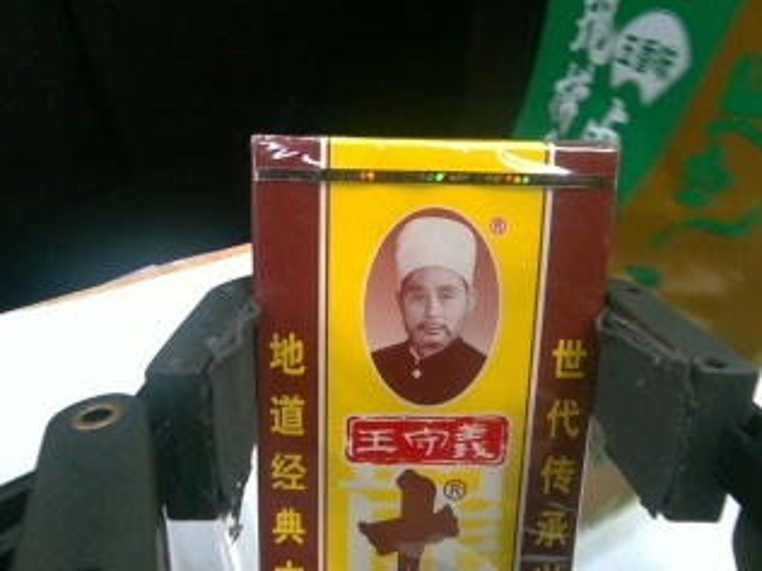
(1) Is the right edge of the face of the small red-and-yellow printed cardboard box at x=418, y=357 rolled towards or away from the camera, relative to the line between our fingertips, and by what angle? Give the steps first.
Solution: Normal (right, down, forward): [0.02, 0.18, -0.98]
Line between the fingertips: [1.00, 0.01, 0.02]
Result: 0 degrees
